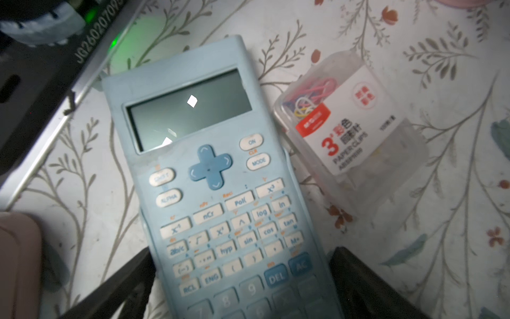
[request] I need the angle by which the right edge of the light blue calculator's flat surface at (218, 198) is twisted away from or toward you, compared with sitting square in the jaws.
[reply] 3 degrees away from me
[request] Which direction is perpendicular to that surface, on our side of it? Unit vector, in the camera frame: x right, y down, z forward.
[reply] [0.12, -0.08, -0.99]
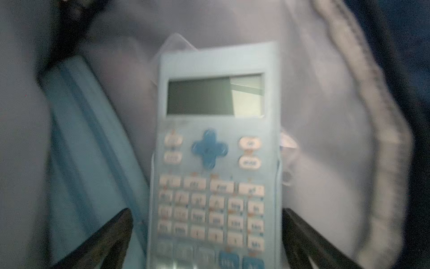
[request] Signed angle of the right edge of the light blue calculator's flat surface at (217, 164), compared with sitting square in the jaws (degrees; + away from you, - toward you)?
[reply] -15
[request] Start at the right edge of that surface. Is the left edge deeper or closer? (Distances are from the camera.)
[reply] deeper
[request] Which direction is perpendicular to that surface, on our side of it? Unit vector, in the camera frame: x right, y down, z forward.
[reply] [-0.21, -0.05, -0.98]
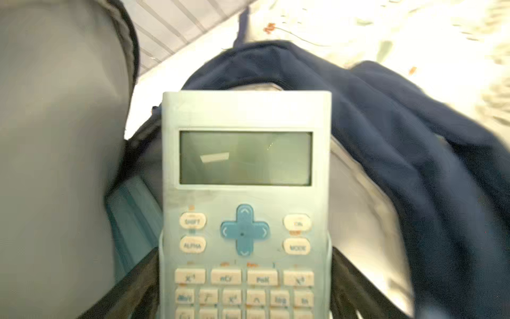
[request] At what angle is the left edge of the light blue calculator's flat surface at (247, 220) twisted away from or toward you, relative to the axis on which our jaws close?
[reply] 2 degrees away from me
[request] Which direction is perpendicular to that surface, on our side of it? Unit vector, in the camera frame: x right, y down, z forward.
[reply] [0.03, 0.05, -1.00]
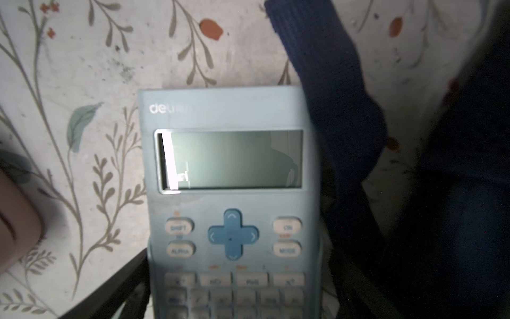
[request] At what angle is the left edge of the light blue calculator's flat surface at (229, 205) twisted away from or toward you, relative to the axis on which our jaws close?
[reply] 2 degrees away from me
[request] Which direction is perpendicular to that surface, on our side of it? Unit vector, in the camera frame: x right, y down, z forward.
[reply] [0.02, 0.15, -0.99]
